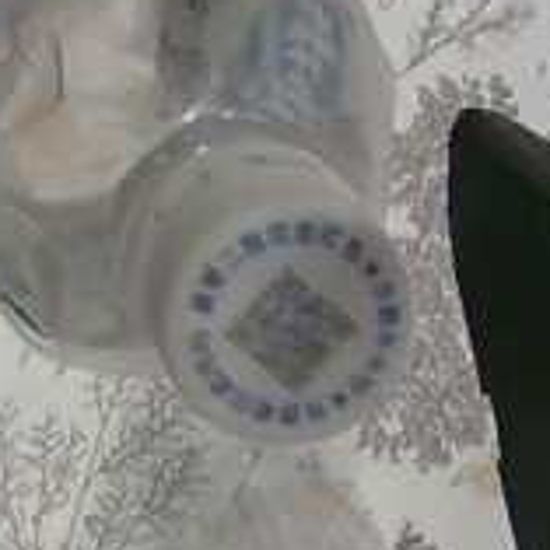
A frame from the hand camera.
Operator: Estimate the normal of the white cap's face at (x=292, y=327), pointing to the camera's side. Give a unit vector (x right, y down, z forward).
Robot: x=0.20, y=0.34, z=-0.92
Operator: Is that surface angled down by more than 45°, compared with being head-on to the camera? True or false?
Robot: False.
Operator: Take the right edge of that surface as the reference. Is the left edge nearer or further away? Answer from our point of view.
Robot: Nearer.
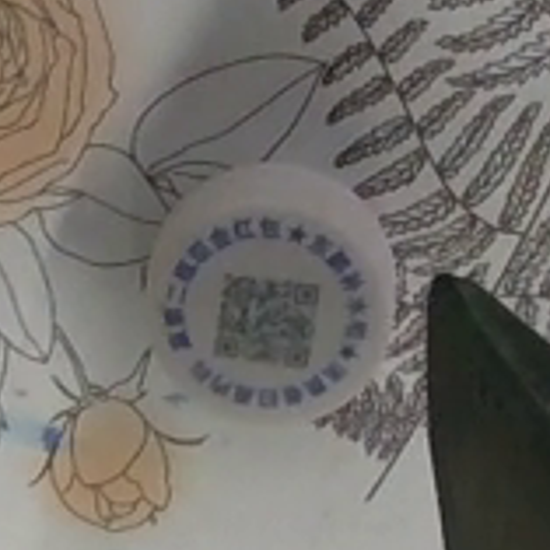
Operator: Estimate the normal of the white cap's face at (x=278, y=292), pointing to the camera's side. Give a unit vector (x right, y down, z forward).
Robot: x=-0.03, y=0.36, z=-0.93
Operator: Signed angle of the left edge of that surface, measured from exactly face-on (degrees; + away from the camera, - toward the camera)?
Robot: 2
